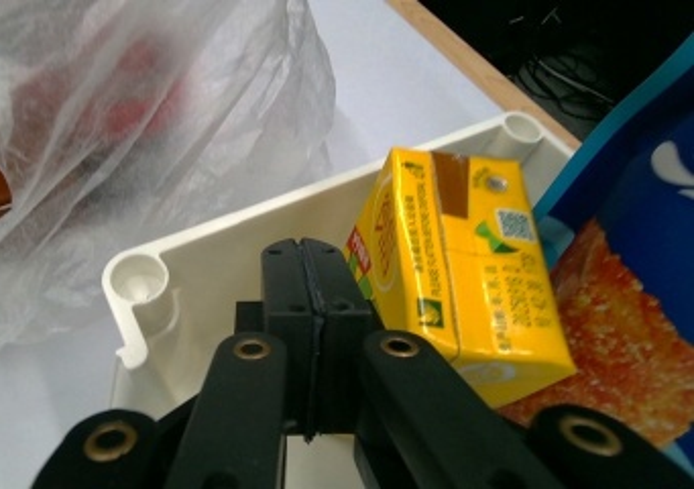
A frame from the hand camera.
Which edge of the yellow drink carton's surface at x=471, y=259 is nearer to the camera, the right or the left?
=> The left edge
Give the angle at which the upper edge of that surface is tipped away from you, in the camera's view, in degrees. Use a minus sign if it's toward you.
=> 33
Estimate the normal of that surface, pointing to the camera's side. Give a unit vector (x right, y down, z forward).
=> [0.23, -0.52, -0.82]
